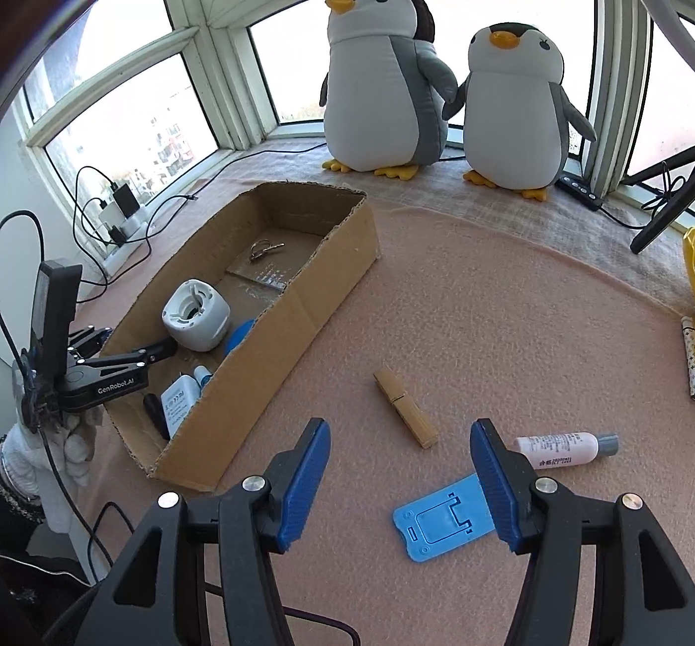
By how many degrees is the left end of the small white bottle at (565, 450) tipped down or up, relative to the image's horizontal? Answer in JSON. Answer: {"direction": "down", "degrees": 4}
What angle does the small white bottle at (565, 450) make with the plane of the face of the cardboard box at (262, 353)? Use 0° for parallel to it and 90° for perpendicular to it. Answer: 64 deg
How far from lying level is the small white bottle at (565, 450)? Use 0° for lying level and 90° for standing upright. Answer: 5 deg
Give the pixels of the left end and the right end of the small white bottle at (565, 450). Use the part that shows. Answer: (509, 453) and (619, 444)
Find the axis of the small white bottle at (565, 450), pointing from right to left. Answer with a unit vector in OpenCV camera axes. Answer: x=-0.97, y=-0.03, z=0.23
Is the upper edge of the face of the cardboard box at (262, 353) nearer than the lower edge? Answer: Yes
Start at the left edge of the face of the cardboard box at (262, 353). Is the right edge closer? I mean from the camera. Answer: No
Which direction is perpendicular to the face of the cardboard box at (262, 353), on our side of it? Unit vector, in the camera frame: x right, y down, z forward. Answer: x=0.81, y=0.37, z=-0.47
